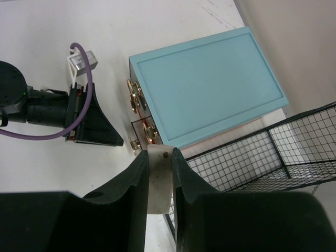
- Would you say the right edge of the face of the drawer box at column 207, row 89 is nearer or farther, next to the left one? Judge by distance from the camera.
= farther
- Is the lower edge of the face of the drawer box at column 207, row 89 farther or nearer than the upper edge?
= nearer
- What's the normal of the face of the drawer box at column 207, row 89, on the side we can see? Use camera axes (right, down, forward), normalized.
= [0.15, -0.25, -0.96]
